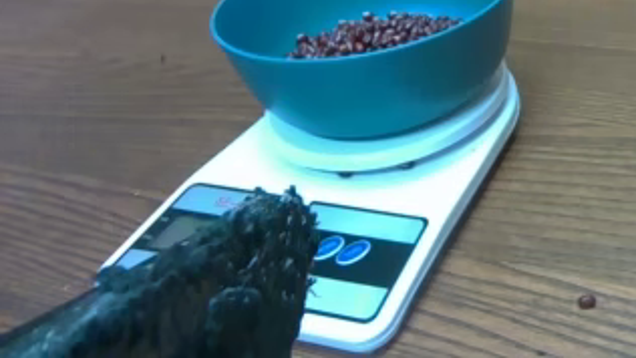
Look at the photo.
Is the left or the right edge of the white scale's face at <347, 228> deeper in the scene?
The left edge.
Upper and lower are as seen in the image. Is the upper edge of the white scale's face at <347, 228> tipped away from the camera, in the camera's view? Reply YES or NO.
YES
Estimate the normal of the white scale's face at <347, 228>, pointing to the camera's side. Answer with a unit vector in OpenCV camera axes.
[-0.31, -0.70, -0.64]
